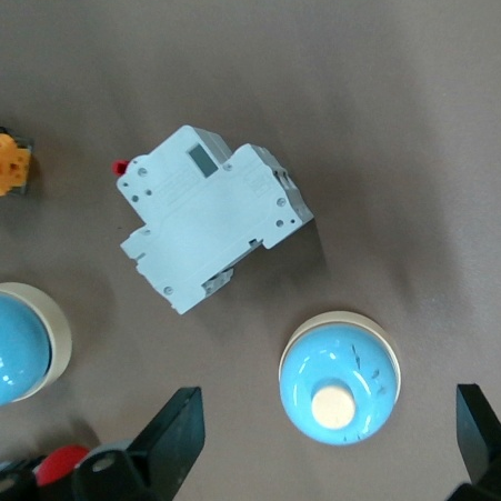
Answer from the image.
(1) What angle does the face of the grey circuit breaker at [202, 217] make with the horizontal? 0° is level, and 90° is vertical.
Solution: 0 deg
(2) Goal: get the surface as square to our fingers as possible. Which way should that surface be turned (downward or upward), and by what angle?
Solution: 0 deg
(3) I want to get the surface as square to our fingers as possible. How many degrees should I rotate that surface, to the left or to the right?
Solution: turn it right by 3 deg
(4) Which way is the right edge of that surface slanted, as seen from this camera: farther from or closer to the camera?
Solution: closer
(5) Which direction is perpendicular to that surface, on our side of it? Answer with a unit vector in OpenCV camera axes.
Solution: x=-0.29, y=0.15, z=-0.95
